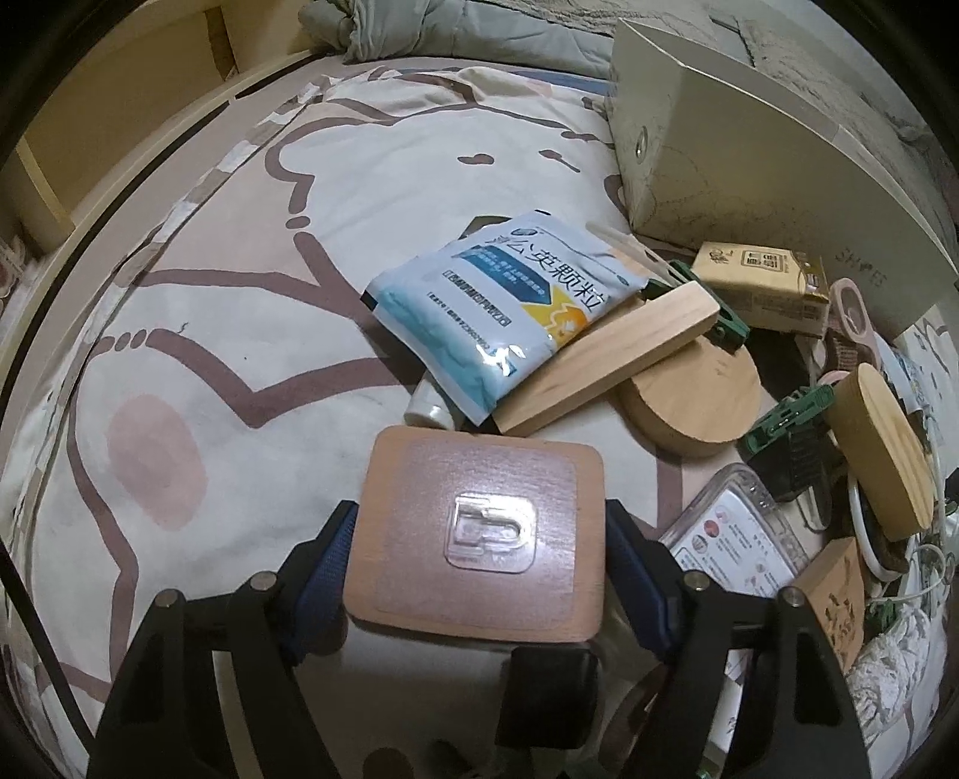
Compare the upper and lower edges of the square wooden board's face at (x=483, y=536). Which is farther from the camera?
Upper.

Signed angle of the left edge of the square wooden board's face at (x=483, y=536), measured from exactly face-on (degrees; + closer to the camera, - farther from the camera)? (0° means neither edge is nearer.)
0

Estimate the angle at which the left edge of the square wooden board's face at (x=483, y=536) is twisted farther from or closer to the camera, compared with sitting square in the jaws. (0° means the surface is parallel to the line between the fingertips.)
Farther by 2°.

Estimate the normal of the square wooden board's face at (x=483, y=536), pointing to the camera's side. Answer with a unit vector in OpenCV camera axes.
[-0.01, -0.53, -0.85]

